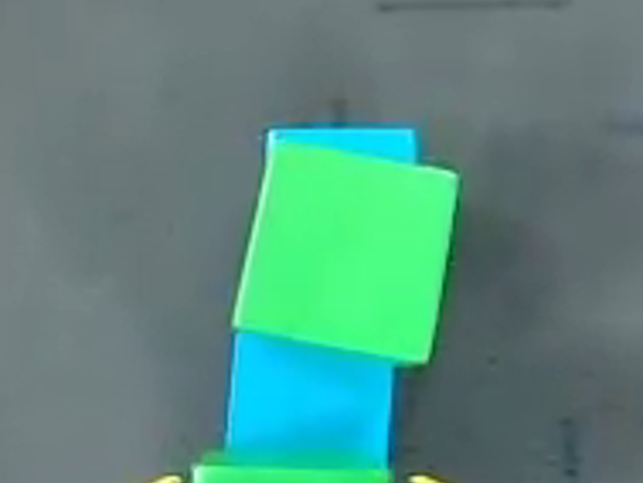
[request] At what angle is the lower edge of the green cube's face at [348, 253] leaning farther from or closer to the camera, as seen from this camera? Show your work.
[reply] Normal (right, down, forward): (-0.02, -0.18, -0.98)
Result: 9 deg closer
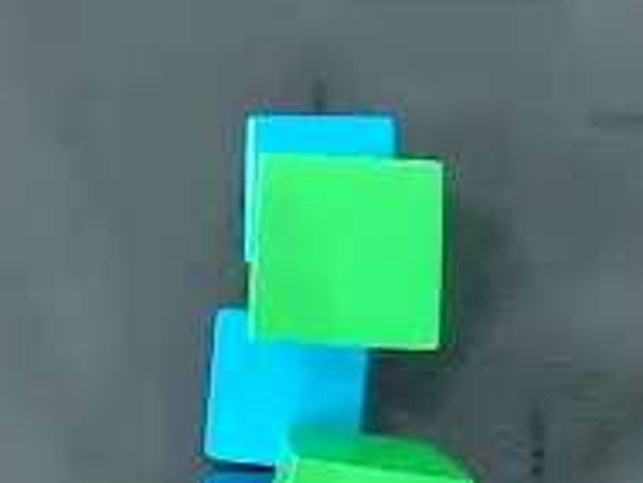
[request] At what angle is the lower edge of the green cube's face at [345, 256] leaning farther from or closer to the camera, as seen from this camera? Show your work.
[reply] Normal (right, down, forward): (0.02, -0.12, -0.99)
Result: 5 deg closer
